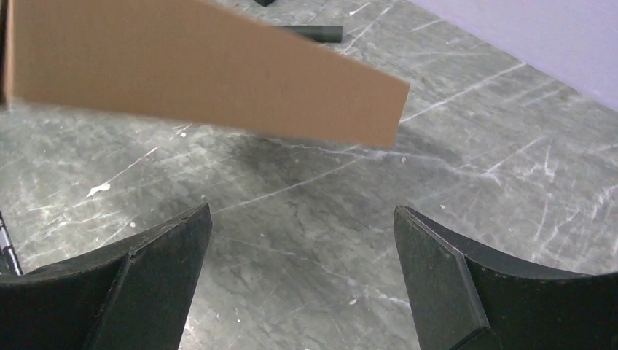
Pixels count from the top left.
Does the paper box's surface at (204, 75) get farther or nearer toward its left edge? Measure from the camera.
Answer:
Nearer.
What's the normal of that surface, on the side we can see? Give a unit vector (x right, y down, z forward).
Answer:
x=0.67, y=0.31, z=-0.67
